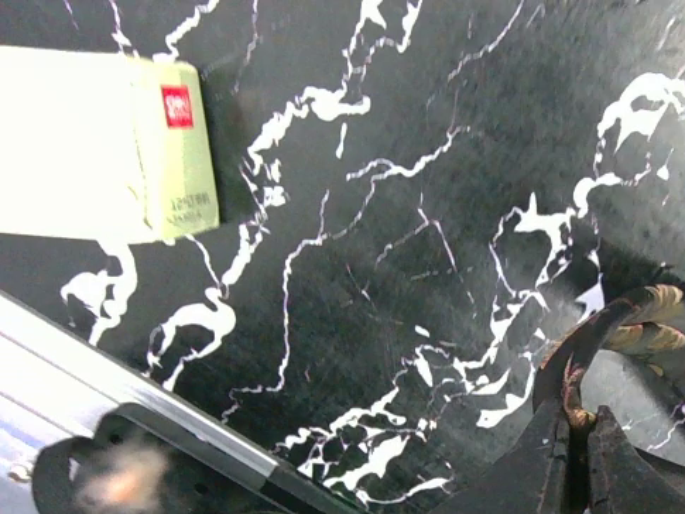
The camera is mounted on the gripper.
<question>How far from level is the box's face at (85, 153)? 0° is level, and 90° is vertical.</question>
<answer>1 deg</answer>
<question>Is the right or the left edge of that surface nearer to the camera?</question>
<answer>The right edge</answer>
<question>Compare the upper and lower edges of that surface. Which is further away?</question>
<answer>The lower edge</answer>
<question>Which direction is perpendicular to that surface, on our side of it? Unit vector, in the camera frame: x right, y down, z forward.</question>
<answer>(-0.40, 0.24, -0.88)</answer>
